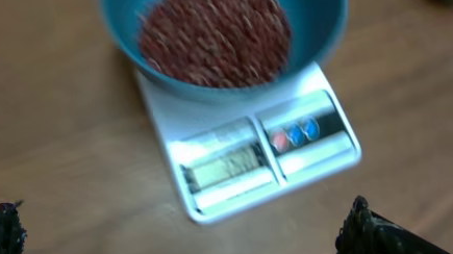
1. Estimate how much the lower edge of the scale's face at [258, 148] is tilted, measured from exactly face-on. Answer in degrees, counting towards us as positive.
10
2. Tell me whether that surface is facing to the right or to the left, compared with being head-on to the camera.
to the right
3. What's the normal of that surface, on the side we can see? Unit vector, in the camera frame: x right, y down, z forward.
(0.18, -0.23, -0.96)
